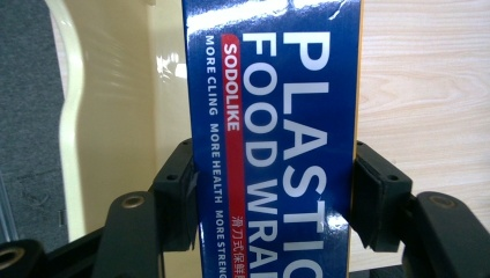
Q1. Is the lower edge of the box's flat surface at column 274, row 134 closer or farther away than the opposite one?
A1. farther away

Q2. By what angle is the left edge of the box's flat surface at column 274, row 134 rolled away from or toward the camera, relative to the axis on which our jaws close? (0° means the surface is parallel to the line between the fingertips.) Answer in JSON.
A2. {"direction": "toward", "degrees": 2}

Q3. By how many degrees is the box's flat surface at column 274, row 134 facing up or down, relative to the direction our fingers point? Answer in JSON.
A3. {"direction": "up", "degrees": 7}

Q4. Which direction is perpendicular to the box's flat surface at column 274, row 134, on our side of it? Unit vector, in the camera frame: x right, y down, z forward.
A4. x=0.04, y=0.18, z=-0.98

